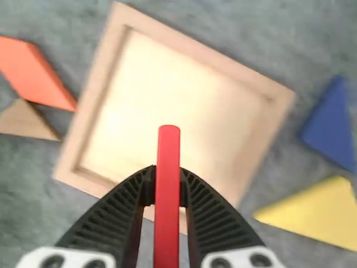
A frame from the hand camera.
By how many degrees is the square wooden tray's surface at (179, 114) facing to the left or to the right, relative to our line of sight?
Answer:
5 deg left.
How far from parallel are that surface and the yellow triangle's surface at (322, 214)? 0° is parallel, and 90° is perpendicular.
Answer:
3 deg.
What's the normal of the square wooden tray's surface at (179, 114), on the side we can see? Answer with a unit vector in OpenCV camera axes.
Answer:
x=-0.08, y=0.19, z=-0.98
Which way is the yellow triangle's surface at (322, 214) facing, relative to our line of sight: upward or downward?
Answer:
Down.
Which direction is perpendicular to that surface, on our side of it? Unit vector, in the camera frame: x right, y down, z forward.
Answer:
x=-0.03, y=0.21, z=-0.98
